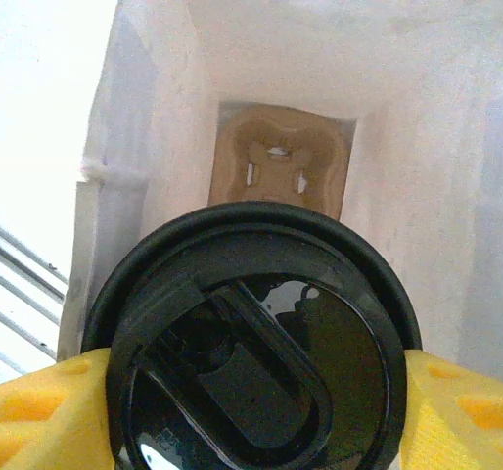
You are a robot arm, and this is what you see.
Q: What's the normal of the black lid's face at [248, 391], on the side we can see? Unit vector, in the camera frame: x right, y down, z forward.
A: (0.07, 0.00, -1.00)
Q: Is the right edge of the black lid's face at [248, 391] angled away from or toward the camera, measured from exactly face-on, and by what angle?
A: 4 deg away
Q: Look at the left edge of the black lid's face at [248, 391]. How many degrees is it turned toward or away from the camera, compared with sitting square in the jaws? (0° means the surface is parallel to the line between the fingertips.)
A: 5 deg toward
